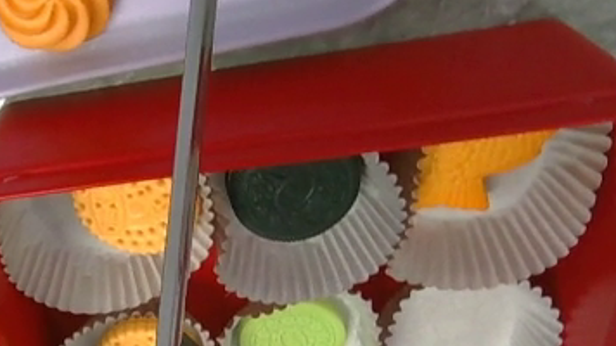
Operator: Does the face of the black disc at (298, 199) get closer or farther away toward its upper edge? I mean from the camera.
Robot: closer
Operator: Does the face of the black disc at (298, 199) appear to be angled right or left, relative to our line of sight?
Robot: right
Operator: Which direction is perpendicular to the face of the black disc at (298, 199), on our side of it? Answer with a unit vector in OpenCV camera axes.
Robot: x=0.21, y=0.52, z=-0.83
